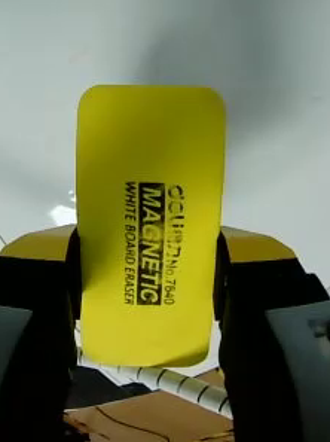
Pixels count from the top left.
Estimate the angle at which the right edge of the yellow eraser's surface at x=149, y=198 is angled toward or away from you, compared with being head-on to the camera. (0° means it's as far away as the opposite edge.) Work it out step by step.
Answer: Normal (right, down, forward): x=0.07, y=0.19, z=-0.98
Result: 1 degree away
